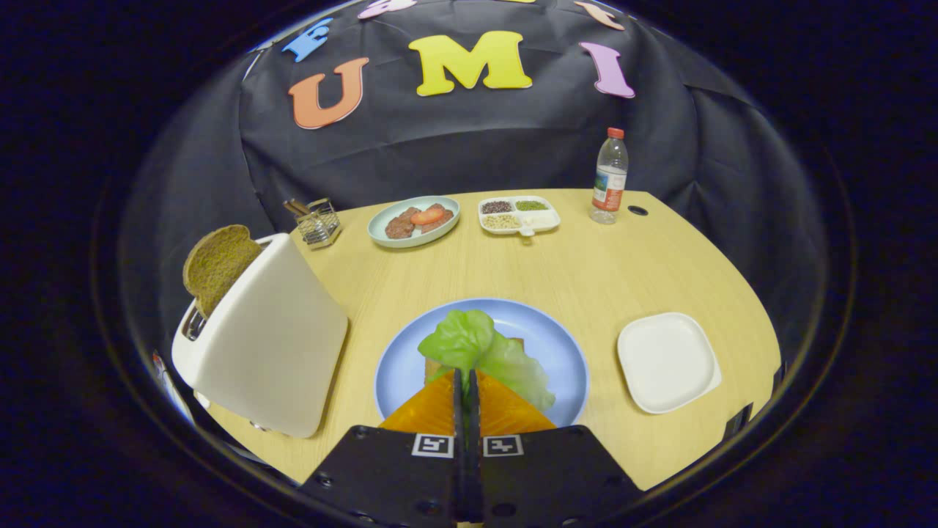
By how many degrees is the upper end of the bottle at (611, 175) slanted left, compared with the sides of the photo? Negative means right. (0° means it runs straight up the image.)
-9

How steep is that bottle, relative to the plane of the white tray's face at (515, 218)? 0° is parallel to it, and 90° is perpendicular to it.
81 degrees.

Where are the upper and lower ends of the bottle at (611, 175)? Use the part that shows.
(616, 128) and (601, 223)

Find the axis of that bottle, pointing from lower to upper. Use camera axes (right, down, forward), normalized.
(-0.03, -0.82, -0.57)

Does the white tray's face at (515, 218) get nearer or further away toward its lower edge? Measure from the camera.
Nearer.

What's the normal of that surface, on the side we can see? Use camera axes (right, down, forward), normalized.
(-0.11, -0.74, -0.66)

